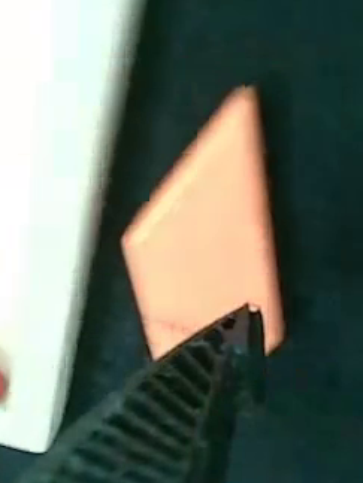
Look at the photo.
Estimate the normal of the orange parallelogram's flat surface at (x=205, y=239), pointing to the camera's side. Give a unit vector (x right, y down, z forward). (-0.21, 0.48, -0.85)
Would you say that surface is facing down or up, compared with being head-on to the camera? down
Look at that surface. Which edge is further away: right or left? the left edge
